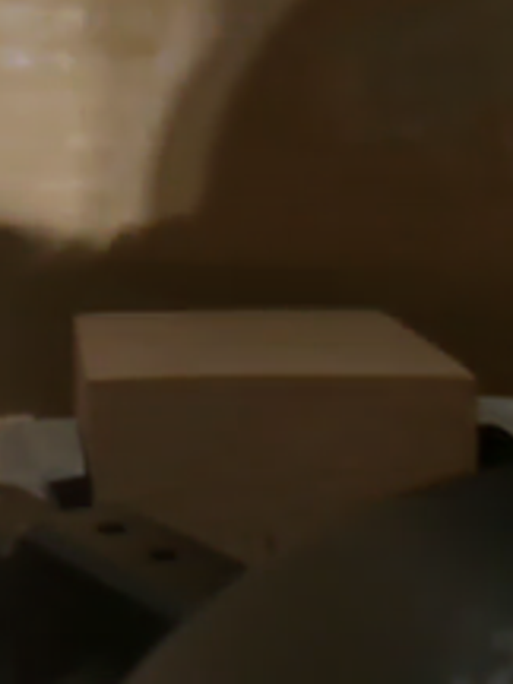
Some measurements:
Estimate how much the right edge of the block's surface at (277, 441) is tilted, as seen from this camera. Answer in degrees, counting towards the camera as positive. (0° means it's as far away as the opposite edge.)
-5
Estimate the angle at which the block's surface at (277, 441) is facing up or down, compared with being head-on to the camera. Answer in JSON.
{"direction": "up", "degrees": 1}
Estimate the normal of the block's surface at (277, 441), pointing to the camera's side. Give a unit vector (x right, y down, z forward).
[0.08, -0.08, -0.99]
